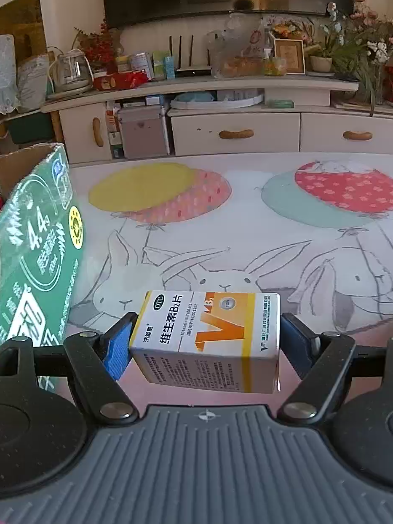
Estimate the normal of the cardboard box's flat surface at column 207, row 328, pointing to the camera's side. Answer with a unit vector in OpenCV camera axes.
(-0.17, -0.69, -0.70)
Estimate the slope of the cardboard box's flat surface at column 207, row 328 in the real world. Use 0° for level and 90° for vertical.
5 degrees.
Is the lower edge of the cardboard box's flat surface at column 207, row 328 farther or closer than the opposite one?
Closer.
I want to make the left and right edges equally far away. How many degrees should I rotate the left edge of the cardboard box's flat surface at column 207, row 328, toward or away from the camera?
Turn it 10 degrees toward the camera.
